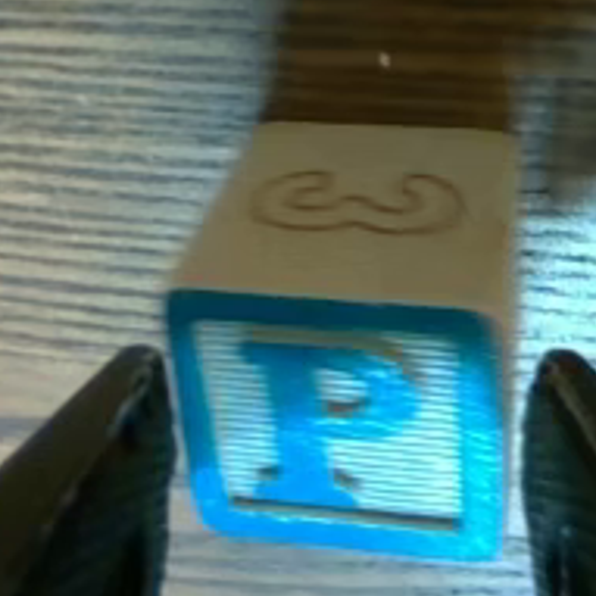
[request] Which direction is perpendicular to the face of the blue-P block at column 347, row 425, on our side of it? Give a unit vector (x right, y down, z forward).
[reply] [-0.22, 0.56, -0.80]
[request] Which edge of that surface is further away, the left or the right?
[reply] the left edge
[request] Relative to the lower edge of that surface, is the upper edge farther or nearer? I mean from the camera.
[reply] nearer
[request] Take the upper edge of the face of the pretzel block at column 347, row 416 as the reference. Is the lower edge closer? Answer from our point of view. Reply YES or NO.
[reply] NO
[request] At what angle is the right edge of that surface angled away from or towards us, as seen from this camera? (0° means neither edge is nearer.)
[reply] 13 degrees towards us
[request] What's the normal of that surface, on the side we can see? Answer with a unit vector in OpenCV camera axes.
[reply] [-0.22, 0.55, -0.80]
